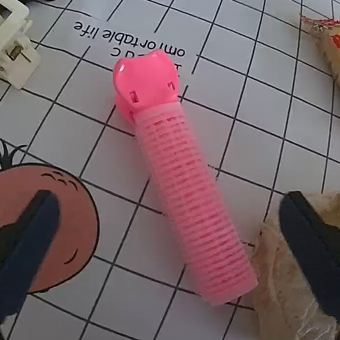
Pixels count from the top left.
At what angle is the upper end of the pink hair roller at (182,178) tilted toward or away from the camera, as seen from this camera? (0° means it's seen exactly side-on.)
Away by 7 deg
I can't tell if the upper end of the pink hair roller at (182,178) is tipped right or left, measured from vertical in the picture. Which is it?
Left
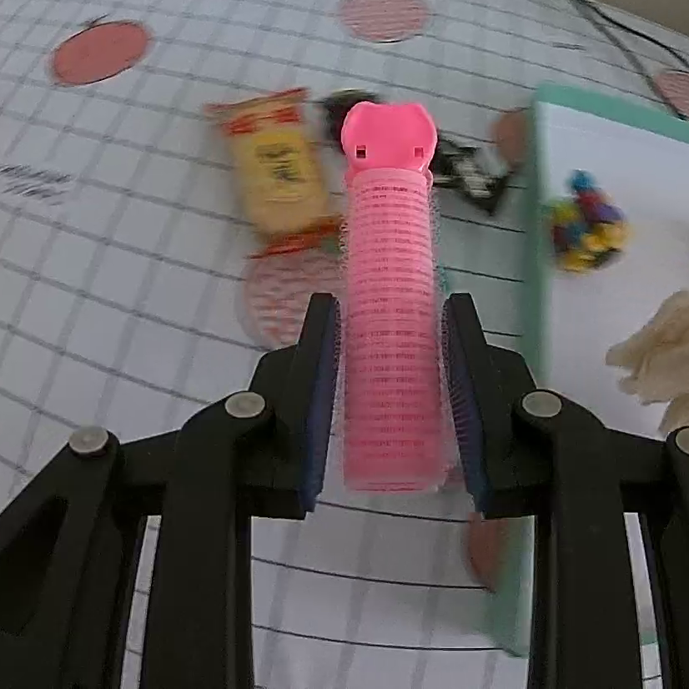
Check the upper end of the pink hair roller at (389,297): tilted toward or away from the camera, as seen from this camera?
Away
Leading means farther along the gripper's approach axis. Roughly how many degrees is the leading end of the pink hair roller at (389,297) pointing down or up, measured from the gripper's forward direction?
Up by 46 deg
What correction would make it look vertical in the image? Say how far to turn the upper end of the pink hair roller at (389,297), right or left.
Turn it right by 2 deg
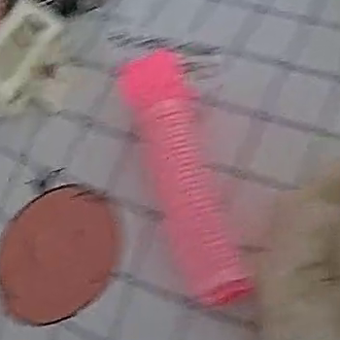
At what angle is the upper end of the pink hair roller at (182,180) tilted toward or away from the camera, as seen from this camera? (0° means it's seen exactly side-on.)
Away by 32 deg
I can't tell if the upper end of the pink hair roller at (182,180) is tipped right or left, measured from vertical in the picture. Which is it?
Left
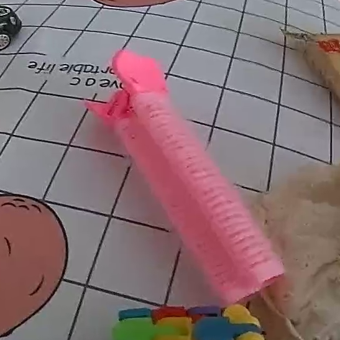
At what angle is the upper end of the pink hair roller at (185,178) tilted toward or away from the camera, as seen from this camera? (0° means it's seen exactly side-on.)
Away by 30 deg
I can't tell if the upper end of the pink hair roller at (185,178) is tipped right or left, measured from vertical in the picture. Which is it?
Left
